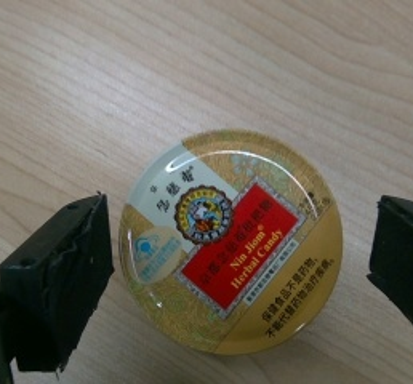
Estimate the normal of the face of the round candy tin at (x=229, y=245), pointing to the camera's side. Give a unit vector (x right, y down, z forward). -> x=-0.01, y=-0.08, z=-1.00
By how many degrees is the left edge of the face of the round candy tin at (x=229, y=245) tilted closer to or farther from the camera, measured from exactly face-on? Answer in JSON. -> {"direction": "closer", "degrees": 3}
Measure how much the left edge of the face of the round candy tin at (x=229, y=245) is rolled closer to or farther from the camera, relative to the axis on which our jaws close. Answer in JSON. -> {"direction": "none", "degrees": 0}
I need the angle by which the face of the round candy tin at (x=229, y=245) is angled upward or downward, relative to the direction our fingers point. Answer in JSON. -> {"direction": "up", "degrees": 23}
